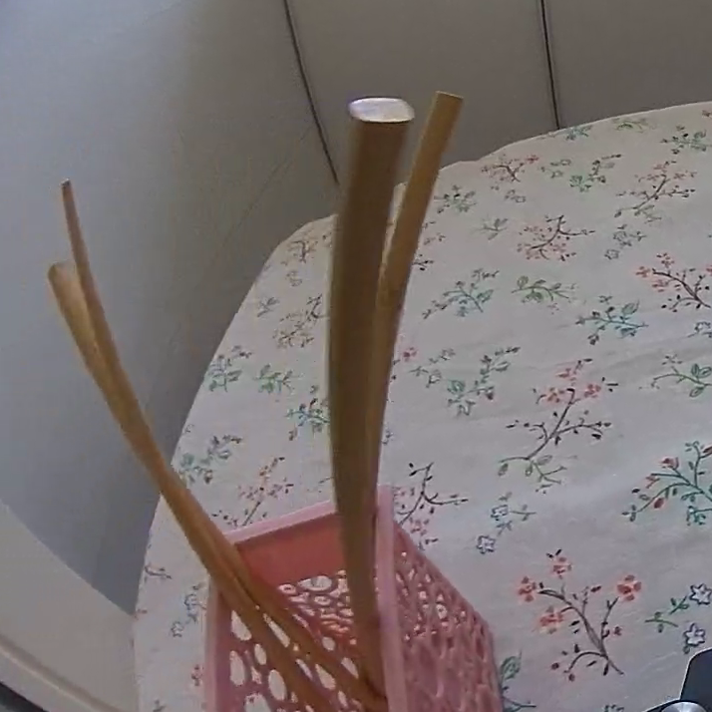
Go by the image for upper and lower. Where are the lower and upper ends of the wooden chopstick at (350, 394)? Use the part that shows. (382, 690) and (385, 98)
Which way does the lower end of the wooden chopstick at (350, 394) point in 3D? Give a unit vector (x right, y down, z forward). (-0.02, 0.72, 0.69)
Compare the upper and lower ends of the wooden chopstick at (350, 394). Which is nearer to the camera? Upper
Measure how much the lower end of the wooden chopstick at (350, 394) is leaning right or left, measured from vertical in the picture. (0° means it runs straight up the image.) 0°
